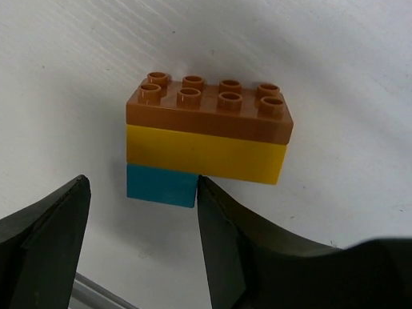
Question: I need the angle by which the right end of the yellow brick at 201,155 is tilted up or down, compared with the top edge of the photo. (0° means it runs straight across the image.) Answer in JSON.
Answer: {"direction": "down", "degrees": 8}

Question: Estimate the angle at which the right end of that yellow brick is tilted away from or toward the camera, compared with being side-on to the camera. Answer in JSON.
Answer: {"direction": "none", "degrees": 0}

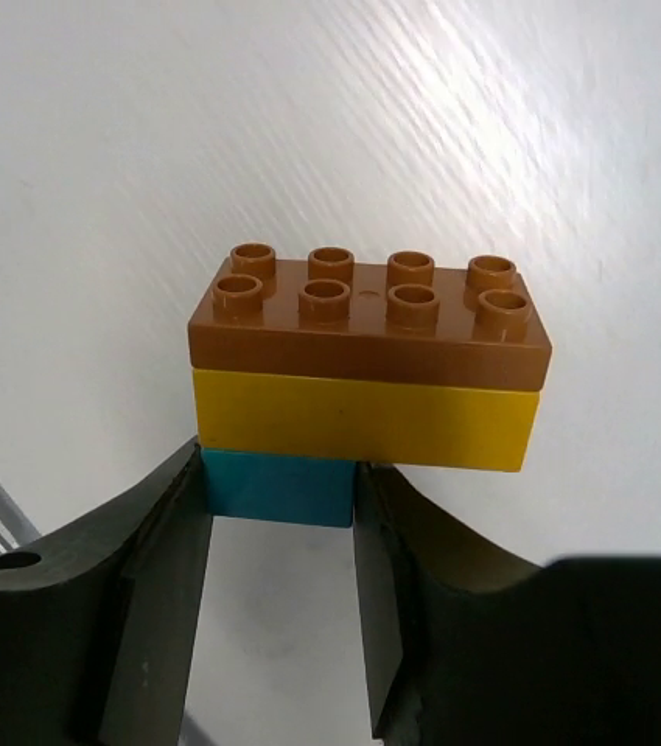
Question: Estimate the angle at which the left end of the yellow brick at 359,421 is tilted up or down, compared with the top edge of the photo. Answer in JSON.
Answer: {"direction": "up", "degrees": 5}

